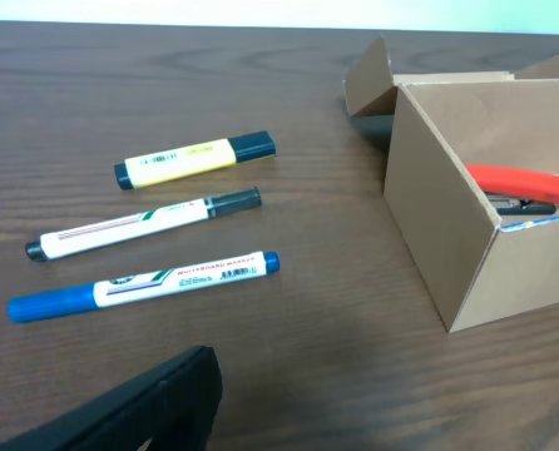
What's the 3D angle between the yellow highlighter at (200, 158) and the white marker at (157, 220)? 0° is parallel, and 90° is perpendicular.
3 degrees
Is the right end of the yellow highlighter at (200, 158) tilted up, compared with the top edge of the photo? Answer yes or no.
Yes
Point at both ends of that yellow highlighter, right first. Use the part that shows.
(273, 140) and (116, 178)
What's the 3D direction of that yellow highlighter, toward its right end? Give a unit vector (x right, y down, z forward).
(0.93, -0.32, 0.18)
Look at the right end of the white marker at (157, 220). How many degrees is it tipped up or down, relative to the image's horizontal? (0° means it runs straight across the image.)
Up by 14 degrees
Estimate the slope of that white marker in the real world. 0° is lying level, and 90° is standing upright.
0 degrees
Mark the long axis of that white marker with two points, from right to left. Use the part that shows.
(259, 195) and (26, 252)
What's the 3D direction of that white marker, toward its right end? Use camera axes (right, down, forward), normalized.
(0.95, -0.27, 0.17)
